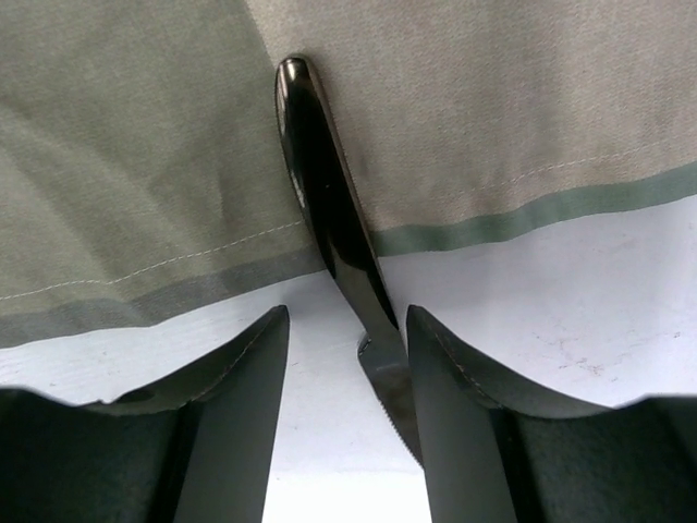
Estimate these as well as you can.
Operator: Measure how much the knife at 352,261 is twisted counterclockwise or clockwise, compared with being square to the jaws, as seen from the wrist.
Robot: 15 degrees counterclockwise
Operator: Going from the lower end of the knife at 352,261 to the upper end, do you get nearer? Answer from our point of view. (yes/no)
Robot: yes
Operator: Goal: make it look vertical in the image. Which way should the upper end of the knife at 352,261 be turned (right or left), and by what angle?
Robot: turn it 19 degrees right
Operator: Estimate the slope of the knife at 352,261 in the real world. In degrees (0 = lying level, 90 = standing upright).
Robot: 2 degrees
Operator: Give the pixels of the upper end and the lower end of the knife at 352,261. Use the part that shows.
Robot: 282,58 and 421,463
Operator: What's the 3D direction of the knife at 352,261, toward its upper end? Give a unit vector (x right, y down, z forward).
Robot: [-0.27, -0.77, -0.58]
